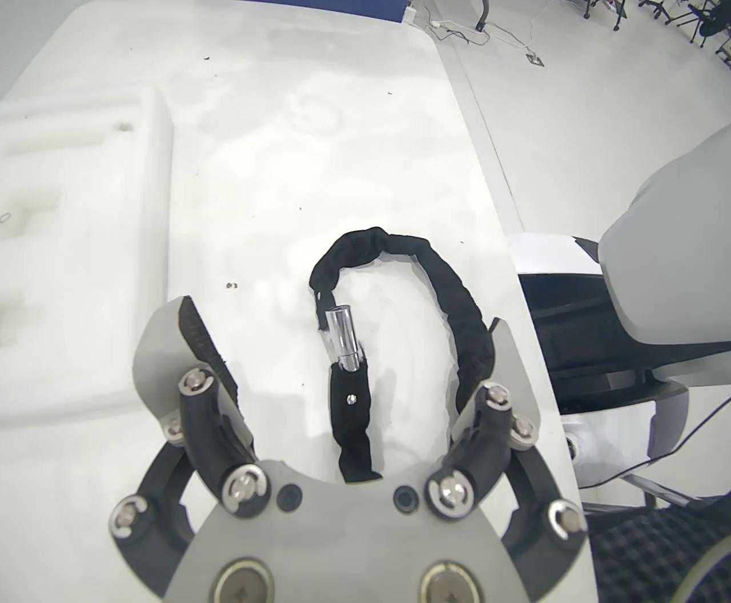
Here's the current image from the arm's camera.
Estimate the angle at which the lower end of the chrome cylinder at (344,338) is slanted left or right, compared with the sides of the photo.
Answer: right by 15 degrees
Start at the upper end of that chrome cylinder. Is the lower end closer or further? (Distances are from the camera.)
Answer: further
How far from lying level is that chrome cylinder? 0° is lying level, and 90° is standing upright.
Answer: 28 degrees
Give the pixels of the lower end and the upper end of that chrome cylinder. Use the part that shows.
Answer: (352,372) and (335,306)
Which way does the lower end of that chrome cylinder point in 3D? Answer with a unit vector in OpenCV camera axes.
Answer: [0.23, 0.96, 0.16]
